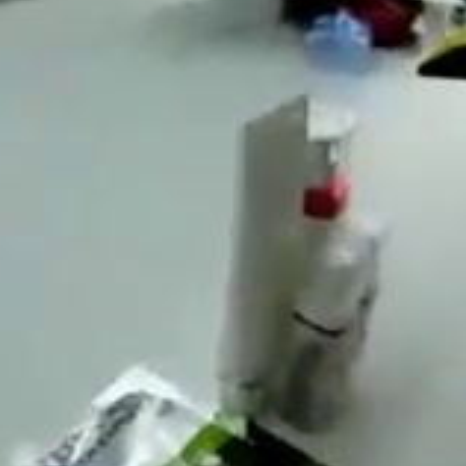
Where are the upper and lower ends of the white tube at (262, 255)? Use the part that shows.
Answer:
(279, 96) and (237, 413)
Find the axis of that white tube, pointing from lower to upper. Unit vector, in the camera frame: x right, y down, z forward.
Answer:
[0.08, -0.86, -0.51]
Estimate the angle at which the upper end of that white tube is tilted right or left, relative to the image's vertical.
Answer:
Right by 7 degrees.
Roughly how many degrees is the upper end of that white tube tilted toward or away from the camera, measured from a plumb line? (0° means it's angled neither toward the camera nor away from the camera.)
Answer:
Away by 2 degrees.
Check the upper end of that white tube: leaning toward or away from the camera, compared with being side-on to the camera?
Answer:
Toward.
